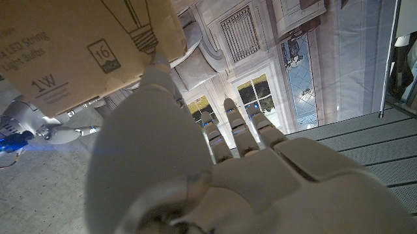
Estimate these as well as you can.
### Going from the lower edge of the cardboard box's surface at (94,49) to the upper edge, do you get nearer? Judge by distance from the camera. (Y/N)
Y

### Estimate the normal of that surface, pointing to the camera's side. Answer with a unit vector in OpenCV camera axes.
(0.19, 0.47, -0.86)

